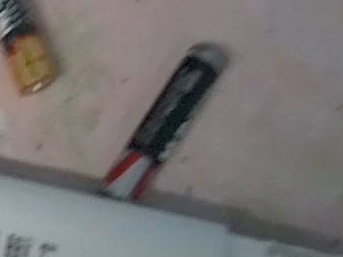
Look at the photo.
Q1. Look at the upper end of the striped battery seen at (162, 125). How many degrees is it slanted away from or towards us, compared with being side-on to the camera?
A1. away by 24 deg

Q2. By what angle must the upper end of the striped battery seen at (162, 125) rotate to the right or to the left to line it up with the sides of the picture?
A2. turn it left by 32 deg

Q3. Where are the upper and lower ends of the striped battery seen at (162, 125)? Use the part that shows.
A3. (214, 43) and (115, 201)

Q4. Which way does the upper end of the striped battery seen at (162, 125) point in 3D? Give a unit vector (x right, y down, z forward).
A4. x=0.46, y=-0.79, z=0.41

